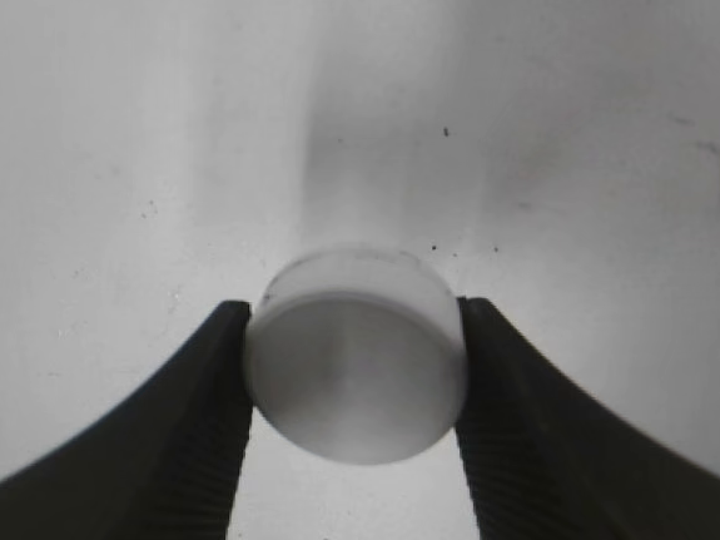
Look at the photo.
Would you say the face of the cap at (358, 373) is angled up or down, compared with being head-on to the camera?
down
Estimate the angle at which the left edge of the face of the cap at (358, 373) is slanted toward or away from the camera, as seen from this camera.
7 deg away
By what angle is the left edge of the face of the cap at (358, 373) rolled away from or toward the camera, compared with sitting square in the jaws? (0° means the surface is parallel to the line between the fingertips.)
7 deg away
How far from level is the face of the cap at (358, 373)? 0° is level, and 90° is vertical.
6 deg
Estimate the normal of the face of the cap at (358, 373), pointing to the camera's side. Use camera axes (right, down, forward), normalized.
[-0.10, 0.41, -0.91]
